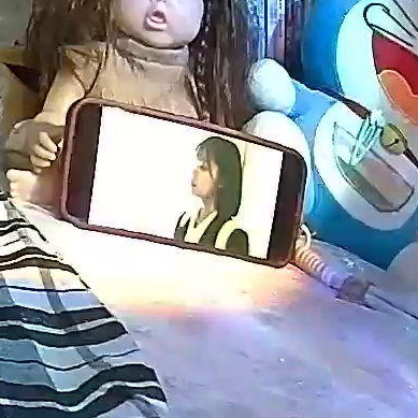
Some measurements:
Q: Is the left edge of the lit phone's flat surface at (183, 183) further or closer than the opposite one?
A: closer
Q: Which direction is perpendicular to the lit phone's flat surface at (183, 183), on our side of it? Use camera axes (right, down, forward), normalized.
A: (0.41, 0.12, -0.91)
